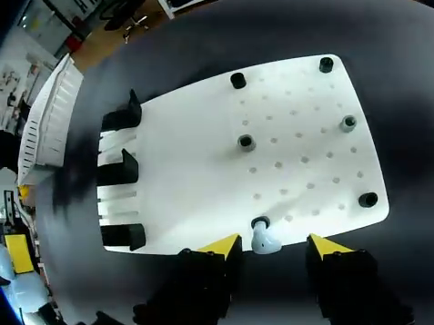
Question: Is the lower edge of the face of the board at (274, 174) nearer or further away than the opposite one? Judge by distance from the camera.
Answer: Nearer.

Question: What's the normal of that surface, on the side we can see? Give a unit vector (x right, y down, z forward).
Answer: x=-0.37, y=-0.21, z=-0.91

